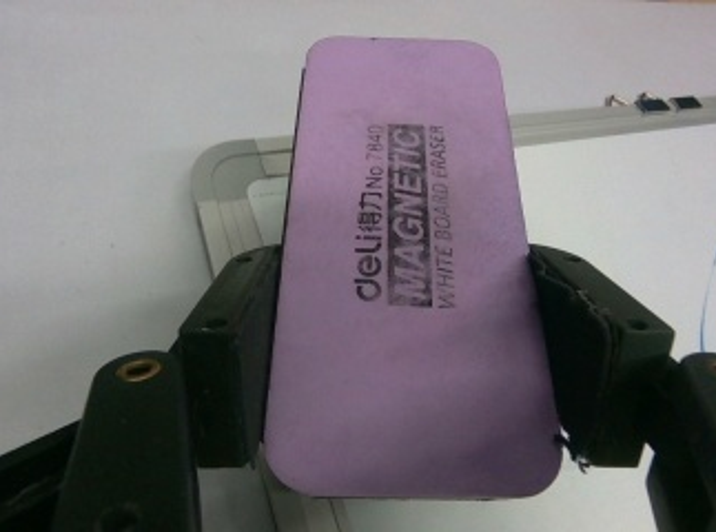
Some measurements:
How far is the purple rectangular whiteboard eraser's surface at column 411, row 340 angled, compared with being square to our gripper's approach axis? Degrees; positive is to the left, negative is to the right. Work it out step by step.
Normal (right, down, forward): x=0.01, y=-0.30, z=-0.95
Fingers: x=0.00, y=-0.30, z=0.95
Result: -1

